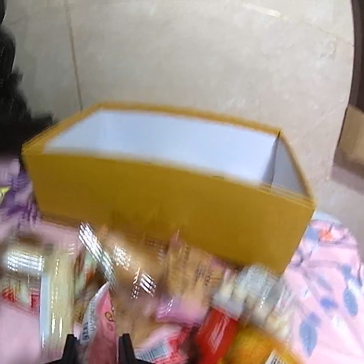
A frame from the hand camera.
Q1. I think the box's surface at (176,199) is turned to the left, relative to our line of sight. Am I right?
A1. Yes

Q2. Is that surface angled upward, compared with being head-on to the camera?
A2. No

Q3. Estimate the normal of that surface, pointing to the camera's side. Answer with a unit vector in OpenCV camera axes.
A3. (-0.21, 0.48, -0.85)

